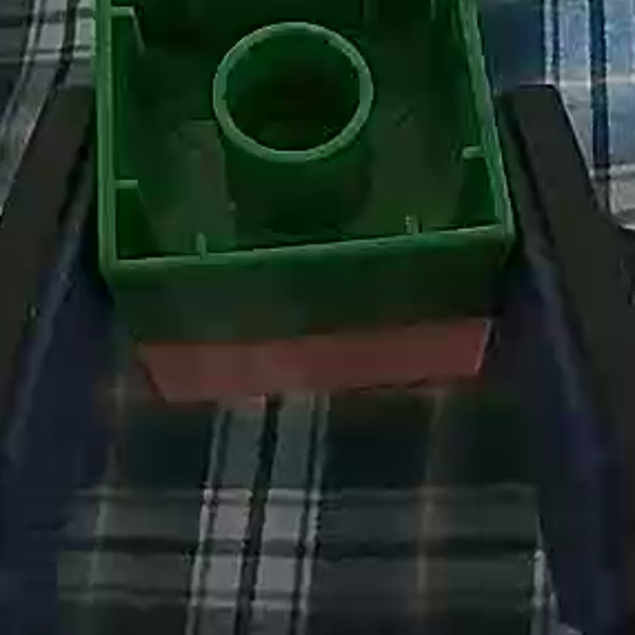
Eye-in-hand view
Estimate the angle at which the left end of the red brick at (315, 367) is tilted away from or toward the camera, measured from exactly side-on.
away by 2 degrees
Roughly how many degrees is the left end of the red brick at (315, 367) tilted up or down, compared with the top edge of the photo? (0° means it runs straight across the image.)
down by 5 degrees
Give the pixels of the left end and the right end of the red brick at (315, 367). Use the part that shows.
(137, 378) and (492, 350)
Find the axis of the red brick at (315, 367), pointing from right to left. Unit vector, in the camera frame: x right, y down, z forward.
(-1.00, 0.08, 0.03)
